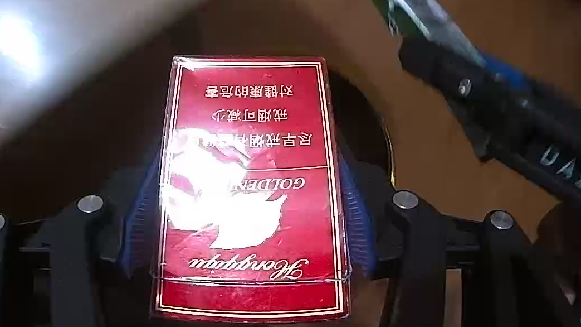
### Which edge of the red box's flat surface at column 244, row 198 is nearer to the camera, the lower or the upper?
Lower

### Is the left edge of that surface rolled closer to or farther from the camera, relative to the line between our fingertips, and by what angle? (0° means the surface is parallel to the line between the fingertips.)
Farther by 6°

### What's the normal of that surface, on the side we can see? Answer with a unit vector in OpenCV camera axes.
(0.03, -0.36, -0.93)

